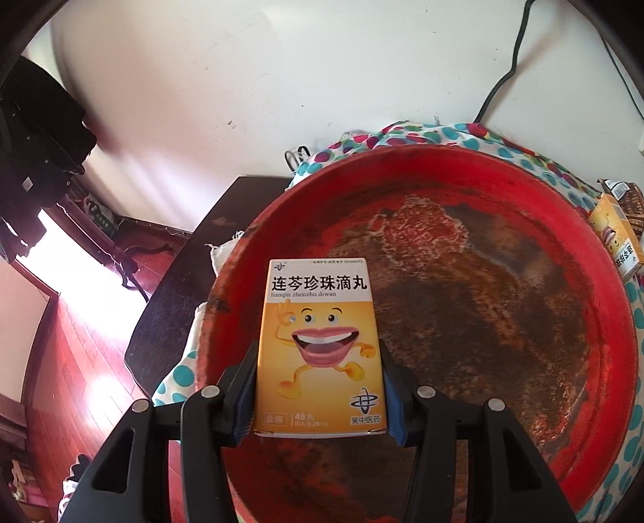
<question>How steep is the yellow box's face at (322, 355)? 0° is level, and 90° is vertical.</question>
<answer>10 deg</answer>
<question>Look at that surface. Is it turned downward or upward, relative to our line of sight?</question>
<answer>Up</answer>
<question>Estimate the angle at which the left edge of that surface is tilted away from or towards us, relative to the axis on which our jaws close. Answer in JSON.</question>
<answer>{"direction": "away", "degrees": 3}</answer>
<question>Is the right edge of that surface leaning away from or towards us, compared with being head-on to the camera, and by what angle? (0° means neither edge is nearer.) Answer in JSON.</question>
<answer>{"direction": "towards", "degrees": 1}</answer>
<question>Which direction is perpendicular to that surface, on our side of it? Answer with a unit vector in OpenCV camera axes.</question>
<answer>x=-0.02, y=-0.64, z=-0.77</answer>
